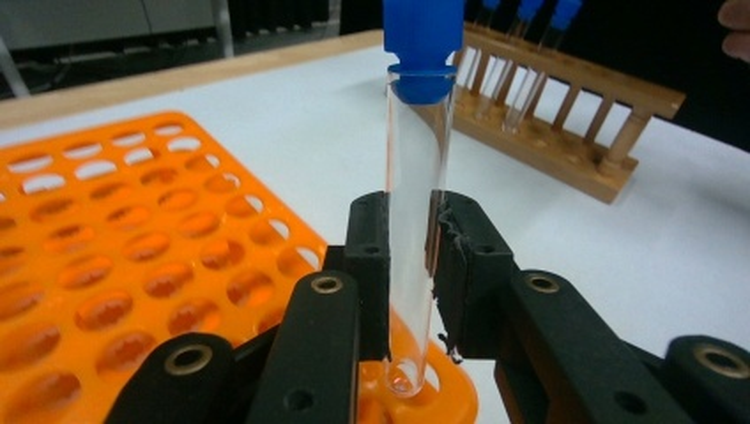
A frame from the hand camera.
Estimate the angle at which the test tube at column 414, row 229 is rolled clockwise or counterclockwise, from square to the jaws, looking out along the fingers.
0 degrees

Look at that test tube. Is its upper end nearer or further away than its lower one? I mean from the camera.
nearer

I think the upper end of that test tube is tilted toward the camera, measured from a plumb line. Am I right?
nope

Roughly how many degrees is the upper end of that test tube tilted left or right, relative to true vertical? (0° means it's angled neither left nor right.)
10 degrees left

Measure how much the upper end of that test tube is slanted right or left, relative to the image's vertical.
3 degrees right

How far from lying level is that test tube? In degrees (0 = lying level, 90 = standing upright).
74 degrees

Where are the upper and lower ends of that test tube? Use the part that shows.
column 422, row 66 and column 405, row 397

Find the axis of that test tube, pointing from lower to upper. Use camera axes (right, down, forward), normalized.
x=0.00, y=-0.89, z=-0.46

